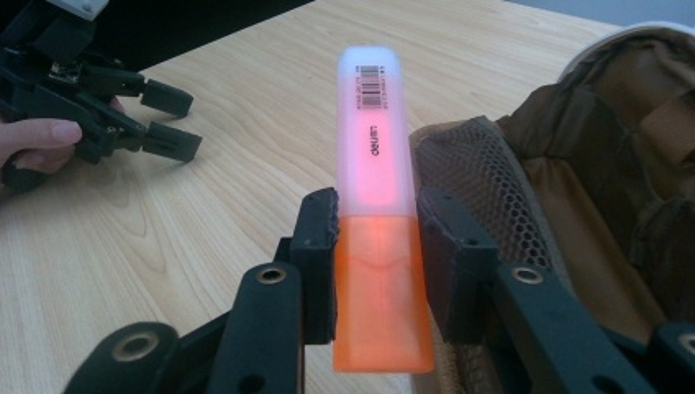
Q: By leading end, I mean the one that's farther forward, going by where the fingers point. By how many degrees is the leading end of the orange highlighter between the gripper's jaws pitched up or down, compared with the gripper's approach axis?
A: 43 degrees up
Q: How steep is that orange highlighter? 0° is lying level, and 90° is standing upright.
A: 14 degrees
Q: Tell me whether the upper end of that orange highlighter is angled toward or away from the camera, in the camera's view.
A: away
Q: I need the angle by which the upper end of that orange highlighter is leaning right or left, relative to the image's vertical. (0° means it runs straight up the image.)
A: 3 degrees left
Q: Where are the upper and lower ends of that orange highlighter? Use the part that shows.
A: column 368, row 45 and column 382, row 373
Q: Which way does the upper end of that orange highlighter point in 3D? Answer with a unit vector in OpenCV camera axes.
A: (0.00, -0.87, 0.48)
